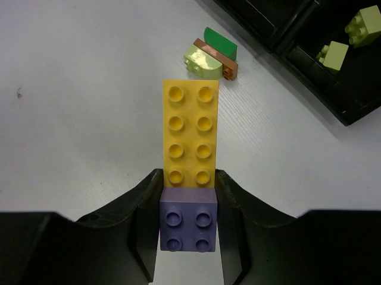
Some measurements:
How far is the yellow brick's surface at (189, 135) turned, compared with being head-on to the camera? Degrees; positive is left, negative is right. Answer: 1
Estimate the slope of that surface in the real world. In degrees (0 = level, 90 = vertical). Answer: 20°
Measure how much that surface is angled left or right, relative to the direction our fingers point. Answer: 0°
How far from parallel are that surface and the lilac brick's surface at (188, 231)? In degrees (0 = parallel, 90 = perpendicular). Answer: 2°
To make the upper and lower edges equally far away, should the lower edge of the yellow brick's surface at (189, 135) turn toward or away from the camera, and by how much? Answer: Turn it toward the camera by 8°
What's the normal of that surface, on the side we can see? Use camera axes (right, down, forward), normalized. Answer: (-0.01, 0.16, -0.99)
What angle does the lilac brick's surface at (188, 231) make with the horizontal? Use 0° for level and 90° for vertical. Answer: 22°
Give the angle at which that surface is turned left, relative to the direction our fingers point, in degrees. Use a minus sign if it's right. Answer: -1
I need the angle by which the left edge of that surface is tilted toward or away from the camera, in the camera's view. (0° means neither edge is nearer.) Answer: Away by 1°
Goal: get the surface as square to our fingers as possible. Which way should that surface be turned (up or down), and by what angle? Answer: Turn it down by 38°
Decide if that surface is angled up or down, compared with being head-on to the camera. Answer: Down
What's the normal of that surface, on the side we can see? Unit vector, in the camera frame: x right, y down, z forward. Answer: (0.00, 0.19, -0.98)
